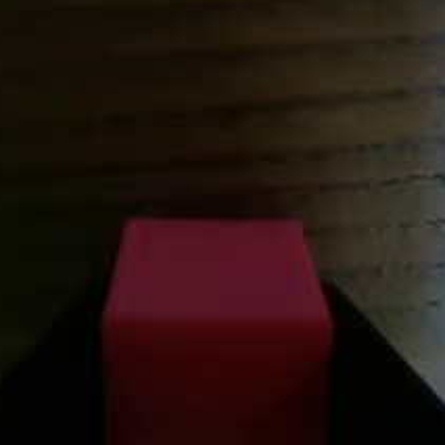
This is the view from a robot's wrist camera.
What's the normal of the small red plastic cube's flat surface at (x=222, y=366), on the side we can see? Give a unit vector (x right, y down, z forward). (0.06, 0.33, -0.94)
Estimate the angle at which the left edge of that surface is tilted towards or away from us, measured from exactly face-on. towards by 4°
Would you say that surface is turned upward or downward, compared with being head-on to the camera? down
